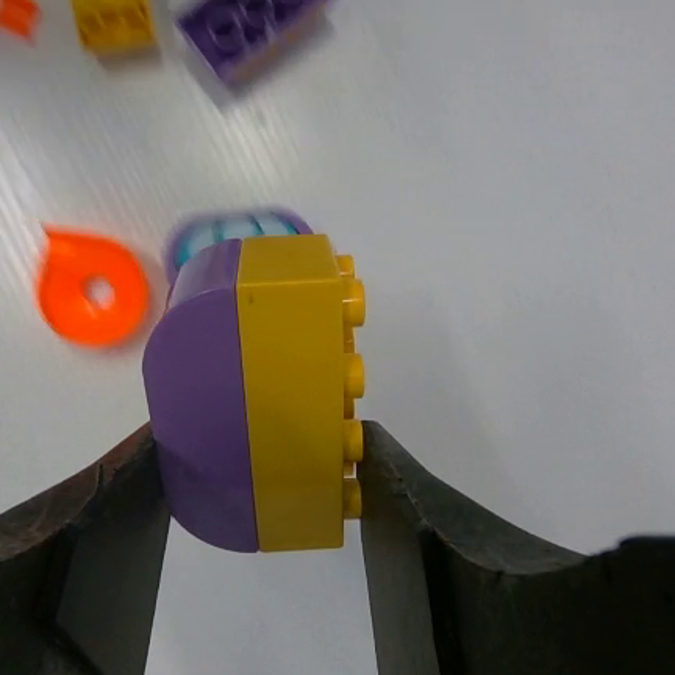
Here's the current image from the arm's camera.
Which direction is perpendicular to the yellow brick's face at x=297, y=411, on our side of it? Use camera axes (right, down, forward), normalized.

[0.10, 0.42, -0.90]

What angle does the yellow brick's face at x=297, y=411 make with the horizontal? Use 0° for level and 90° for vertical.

21 degrees

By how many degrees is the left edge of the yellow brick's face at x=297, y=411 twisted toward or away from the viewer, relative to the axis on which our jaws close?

toward the viewer by 2 degrees

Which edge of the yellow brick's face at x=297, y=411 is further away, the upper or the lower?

the lower edge

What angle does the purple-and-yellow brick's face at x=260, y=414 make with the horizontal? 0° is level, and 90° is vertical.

21 degrees

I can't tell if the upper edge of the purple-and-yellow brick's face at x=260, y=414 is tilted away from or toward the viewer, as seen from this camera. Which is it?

toward the viewer

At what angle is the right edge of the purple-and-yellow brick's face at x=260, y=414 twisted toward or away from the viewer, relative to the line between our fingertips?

away from the viewer by 1 degree

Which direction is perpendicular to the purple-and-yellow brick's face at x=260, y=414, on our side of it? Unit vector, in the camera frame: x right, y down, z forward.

[0.07, 0.42, -0.91]

